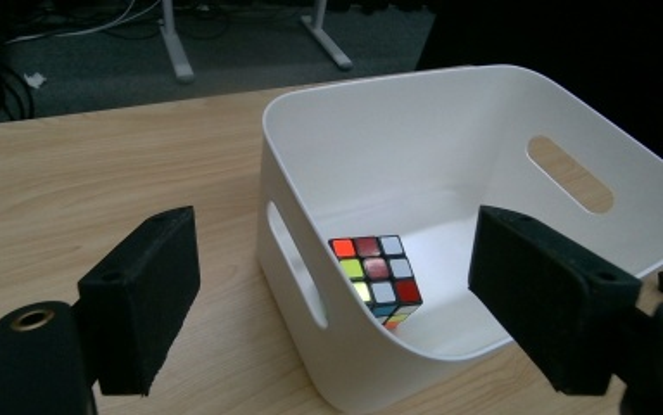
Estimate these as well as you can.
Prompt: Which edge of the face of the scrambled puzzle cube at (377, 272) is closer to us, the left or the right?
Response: The left edge.

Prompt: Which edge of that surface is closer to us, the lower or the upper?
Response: The lower edge.

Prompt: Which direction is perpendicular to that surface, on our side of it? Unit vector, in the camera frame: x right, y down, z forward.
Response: [0.20, -0.61, -0.77]

